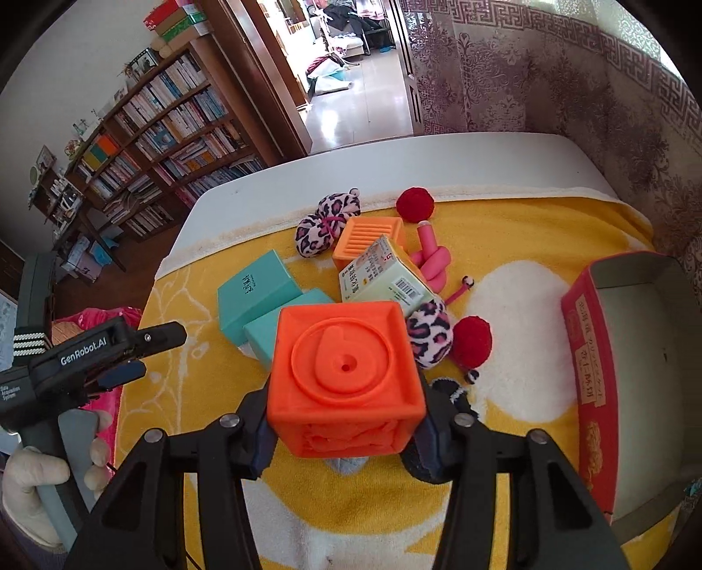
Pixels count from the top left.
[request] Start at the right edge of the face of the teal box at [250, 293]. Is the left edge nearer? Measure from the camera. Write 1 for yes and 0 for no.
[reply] 0
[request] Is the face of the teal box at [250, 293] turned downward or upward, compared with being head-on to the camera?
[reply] up
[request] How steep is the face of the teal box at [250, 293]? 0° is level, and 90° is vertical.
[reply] 6 degrees
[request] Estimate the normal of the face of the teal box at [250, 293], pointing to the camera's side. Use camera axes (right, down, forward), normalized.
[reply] [-0.32, -0.57, -0.76]
